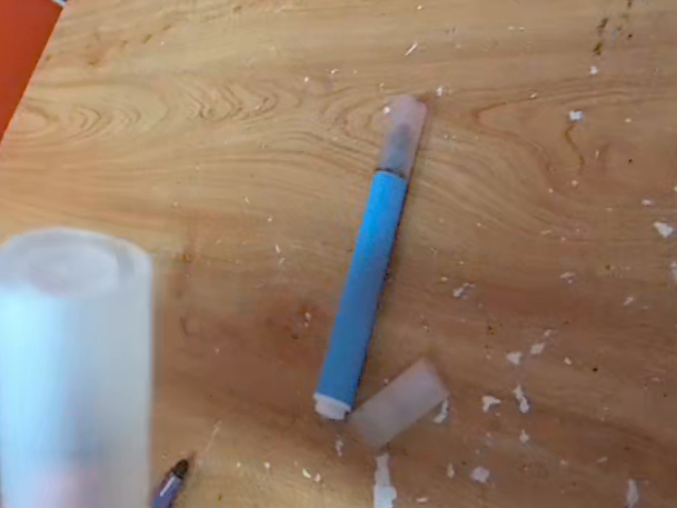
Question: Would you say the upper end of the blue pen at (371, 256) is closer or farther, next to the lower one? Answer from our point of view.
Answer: Farther

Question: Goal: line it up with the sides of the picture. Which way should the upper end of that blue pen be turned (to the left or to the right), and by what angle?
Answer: Turn it to the left by 14°

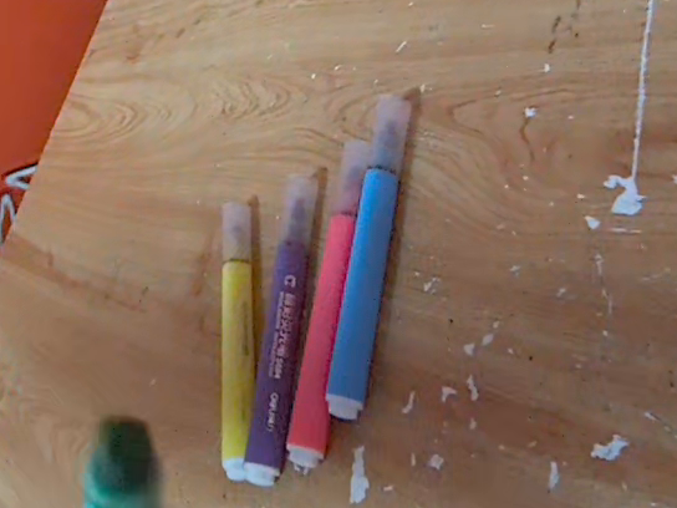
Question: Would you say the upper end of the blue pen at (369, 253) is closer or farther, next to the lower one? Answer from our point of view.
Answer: Farther

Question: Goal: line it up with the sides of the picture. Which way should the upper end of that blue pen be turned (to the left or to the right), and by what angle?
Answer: Turn it to the left by 10°

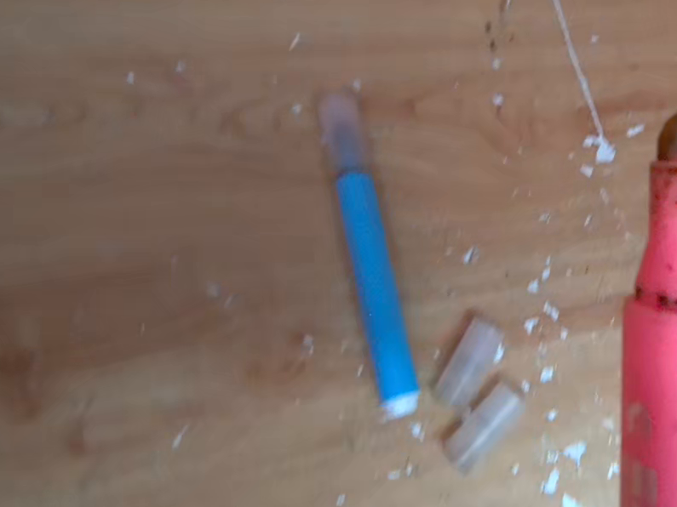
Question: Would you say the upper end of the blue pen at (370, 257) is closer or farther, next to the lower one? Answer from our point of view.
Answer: Farther

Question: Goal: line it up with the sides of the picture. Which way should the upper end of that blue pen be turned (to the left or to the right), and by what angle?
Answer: Turn it to the right by 12°

